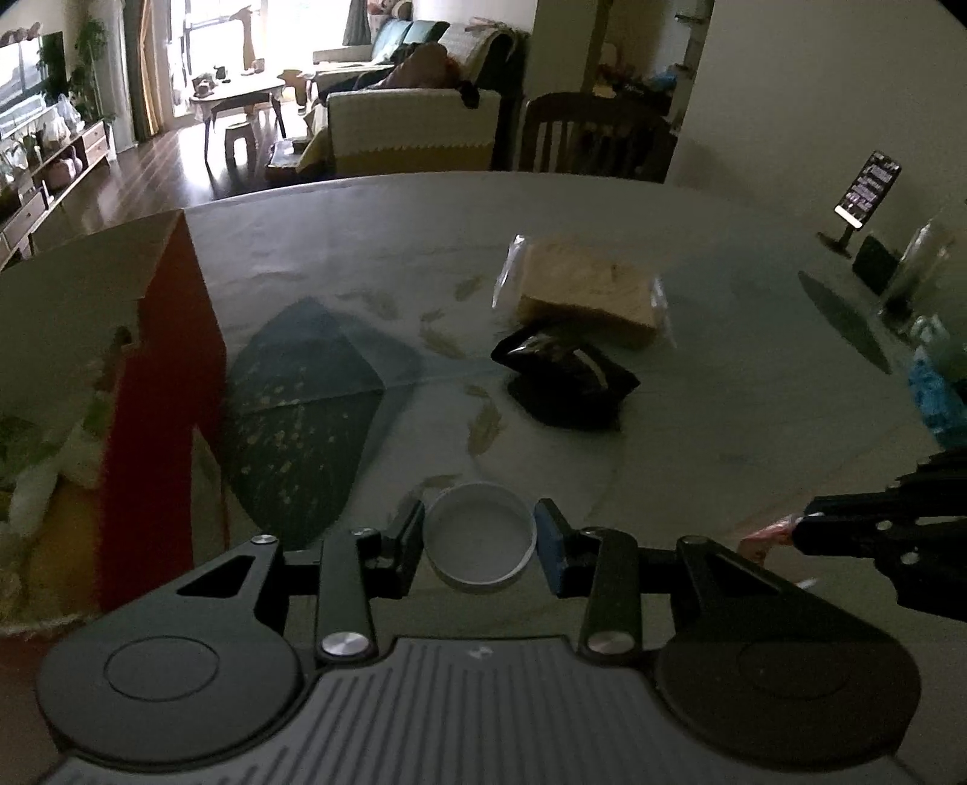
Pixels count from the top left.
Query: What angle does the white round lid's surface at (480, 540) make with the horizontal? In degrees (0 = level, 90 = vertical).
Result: 7 deg
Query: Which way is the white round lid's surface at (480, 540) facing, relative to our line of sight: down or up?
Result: Up
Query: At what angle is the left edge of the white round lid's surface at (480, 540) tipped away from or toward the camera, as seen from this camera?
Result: Toward the camera by 2 deg
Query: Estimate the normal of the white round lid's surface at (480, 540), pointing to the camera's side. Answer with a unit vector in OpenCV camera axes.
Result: (0.05, -0.59, -0.81)
